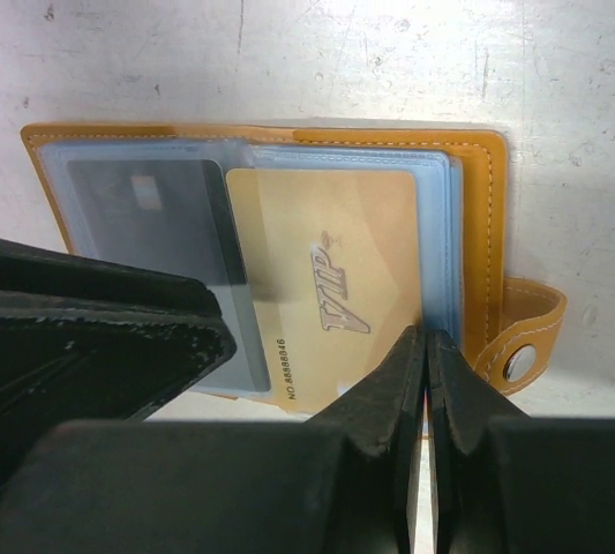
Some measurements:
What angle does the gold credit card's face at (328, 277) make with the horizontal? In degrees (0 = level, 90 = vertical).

2°

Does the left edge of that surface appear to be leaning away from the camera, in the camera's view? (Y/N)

Y

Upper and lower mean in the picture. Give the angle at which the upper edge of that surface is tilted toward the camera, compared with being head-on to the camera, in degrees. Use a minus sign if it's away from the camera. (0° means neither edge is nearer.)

27

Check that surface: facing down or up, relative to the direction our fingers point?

Up

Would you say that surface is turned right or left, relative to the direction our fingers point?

Left

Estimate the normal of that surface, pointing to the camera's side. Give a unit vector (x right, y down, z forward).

x=-0.44, y=0.42, z=-0.80

